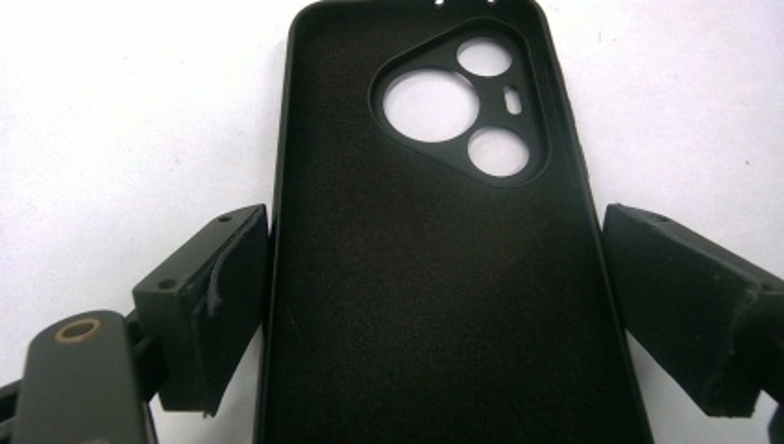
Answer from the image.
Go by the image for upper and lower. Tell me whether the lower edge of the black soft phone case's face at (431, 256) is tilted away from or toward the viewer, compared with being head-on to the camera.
Toward
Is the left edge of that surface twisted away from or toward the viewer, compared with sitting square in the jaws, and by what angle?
1 degree away
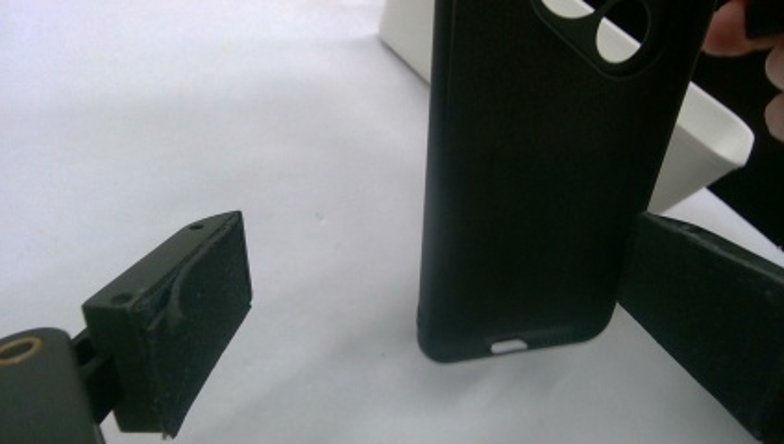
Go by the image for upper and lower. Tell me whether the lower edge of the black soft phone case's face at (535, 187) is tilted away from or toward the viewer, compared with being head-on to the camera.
Away
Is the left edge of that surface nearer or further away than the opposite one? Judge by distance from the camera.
Nearer
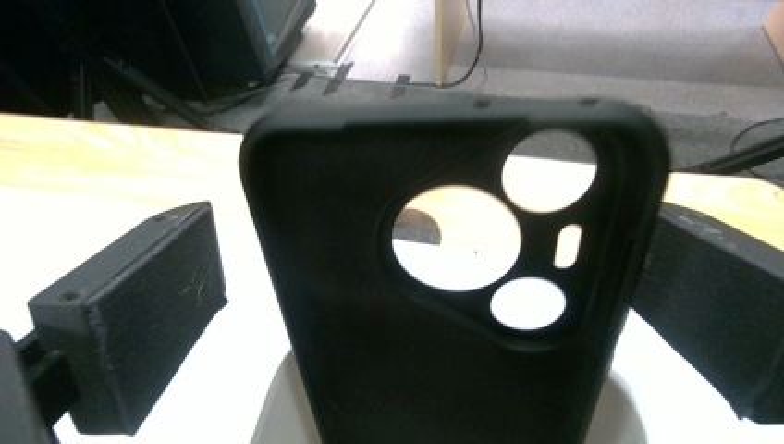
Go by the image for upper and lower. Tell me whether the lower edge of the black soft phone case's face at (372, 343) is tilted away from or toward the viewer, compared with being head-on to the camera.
Away
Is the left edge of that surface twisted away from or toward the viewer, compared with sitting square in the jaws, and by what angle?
4 degrees away
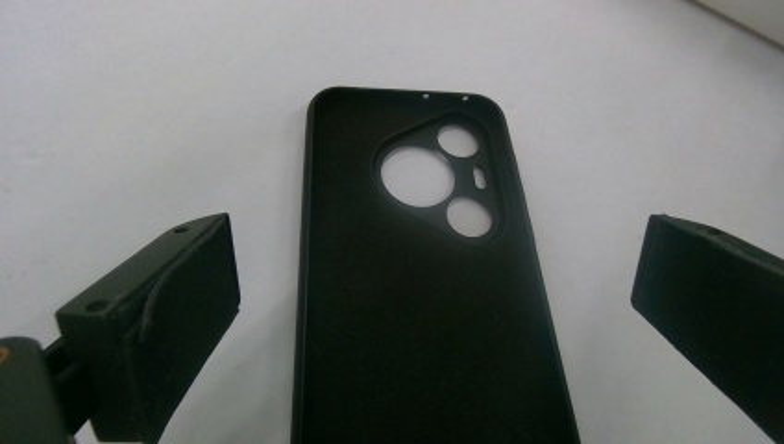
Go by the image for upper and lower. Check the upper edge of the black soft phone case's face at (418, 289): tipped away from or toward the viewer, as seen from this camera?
Away
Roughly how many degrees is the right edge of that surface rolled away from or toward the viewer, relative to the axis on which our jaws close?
8 degrees away
